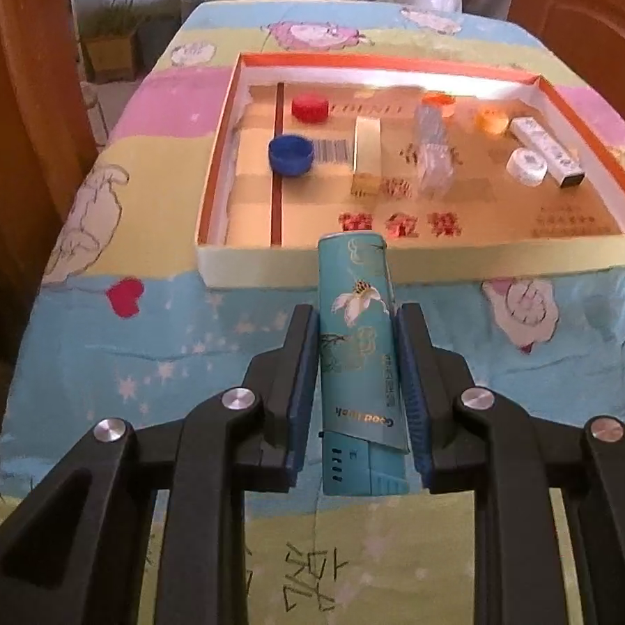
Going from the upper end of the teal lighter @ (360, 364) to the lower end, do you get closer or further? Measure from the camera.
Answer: closer
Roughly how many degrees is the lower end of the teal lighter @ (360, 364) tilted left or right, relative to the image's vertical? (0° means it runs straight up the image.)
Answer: right by 4 deg
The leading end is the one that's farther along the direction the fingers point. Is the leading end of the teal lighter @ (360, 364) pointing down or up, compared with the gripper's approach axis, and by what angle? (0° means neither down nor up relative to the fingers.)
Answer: up by 36 deg
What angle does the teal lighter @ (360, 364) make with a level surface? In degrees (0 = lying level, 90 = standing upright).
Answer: 8 deg
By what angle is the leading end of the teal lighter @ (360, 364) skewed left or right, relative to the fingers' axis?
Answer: left by 4 deg
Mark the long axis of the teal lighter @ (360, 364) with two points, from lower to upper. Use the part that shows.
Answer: (370, 496) and (352, 231)
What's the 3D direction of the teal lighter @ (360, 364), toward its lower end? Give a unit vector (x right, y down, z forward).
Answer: (0.01, 0.91, -0.41)
